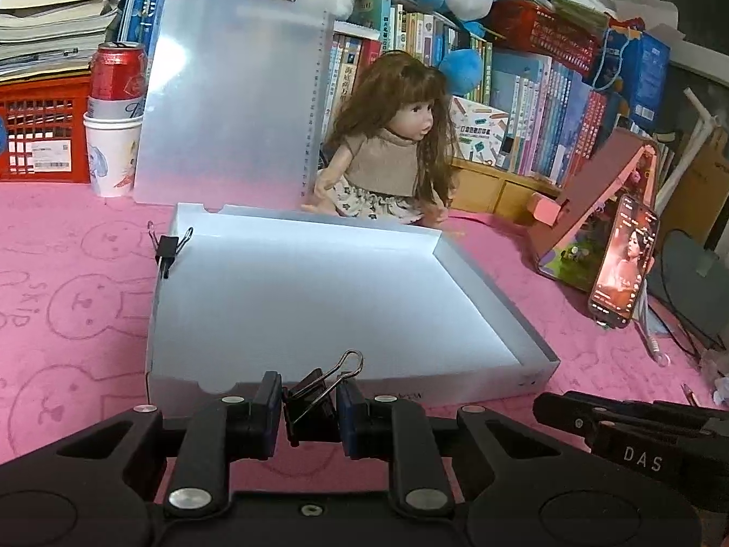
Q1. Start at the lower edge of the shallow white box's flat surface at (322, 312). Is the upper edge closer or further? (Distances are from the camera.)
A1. Further.

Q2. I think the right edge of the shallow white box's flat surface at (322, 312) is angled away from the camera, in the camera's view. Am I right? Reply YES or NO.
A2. YES

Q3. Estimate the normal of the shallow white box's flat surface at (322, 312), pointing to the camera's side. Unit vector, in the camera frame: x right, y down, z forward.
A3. (0.28, -0.82, -0.49)

